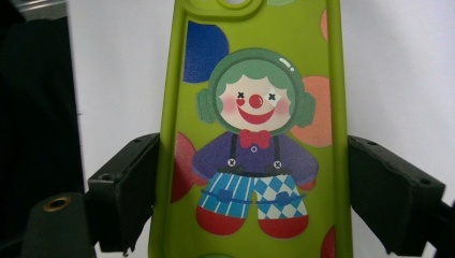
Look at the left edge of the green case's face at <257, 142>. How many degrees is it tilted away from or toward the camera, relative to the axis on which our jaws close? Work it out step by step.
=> Normal (right, down, forward): x=-0.01, y=-0.19, z=-0.98
Line between the fingertips: x=1.00, y=0.01, z=0.01
Result: 1° away
